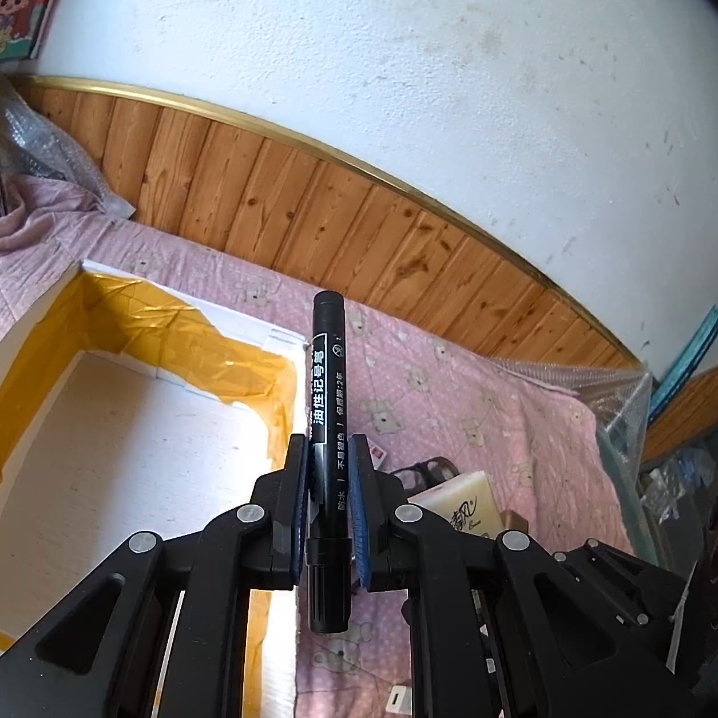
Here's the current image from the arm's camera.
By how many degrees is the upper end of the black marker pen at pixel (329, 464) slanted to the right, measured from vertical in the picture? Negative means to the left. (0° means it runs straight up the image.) 0
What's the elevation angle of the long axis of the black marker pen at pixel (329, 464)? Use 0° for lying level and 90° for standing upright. 16 degrees
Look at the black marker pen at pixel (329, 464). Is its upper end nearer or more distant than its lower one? more distant
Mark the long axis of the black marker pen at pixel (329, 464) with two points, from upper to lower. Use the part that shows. (329, 290) and (328, 634)
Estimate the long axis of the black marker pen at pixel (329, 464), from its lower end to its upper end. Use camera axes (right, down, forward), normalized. x=-0.04, y=-0.87, z=0.49
